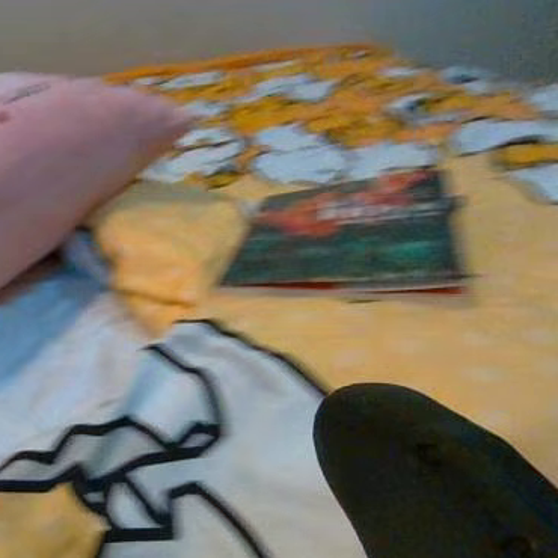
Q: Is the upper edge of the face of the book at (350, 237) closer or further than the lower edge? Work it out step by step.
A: Normal (right, down, forward): [-0.08, -0.91, -0.41]
Result: Further
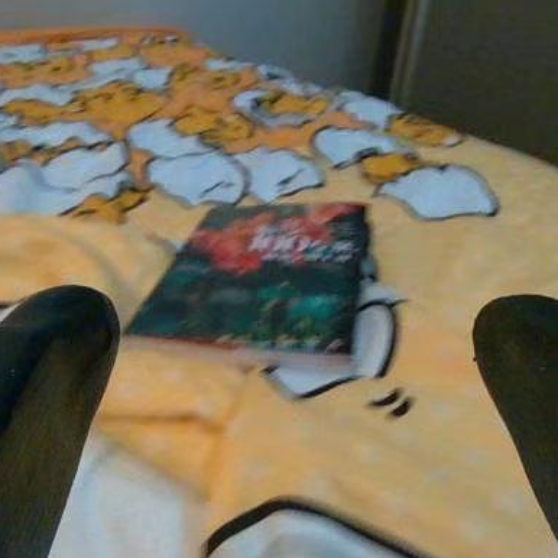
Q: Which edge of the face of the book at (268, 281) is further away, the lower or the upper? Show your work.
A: Normal (right, down, forward): [-0.04, -0.86, -0.51]
Result: Upper
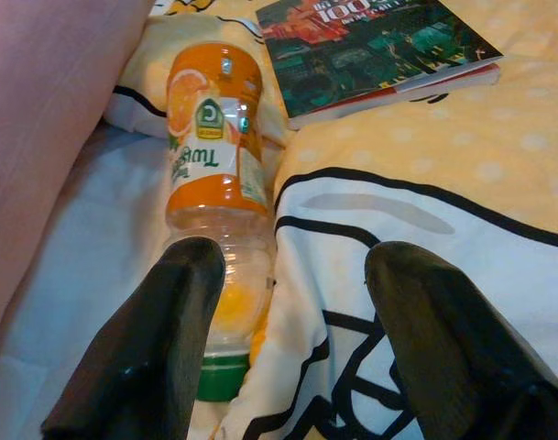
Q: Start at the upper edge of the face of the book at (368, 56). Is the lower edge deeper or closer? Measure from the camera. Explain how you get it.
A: Normal (right, down, forward): [-0.23, -0.60, -0.77]
Result: Closer
